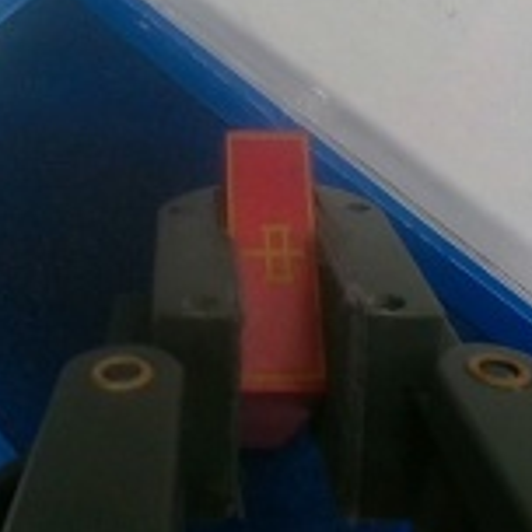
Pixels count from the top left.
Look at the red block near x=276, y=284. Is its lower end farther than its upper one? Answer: No
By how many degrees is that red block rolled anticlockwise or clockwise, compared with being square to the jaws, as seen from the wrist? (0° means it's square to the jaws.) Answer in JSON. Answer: {"direction": "anticlockwise", "degrees": 3}
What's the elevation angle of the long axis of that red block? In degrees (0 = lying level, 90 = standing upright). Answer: 1 degree
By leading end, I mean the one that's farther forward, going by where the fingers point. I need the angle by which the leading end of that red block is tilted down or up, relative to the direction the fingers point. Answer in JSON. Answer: {"direction": "up", "degrees": 47}
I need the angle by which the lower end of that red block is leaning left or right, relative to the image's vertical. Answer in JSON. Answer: {"direction": "right", "degrees": 5}
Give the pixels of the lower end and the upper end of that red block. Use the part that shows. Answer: x=290, y=445 and x=263, y=129
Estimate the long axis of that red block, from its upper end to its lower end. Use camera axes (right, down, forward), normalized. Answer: (0.07, 0.93, -0.35)
